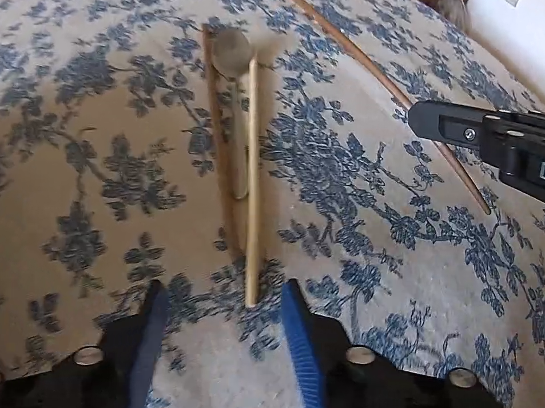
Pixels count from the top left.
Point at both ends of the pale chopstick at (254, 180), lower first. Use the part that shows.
(252, 307) and (253, 54)

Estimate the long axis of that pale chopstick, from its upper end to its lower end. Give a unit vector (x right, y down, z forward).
(0.02, 0.84, -0.55)

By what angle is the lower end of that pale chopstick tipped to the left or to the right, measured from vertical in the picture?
0°

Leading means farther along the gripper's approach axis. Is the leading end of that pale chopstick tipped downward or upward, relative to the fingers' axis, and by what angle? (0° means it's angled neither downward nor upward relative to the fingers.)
41° up

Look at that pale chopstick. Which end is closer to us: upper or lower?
lower

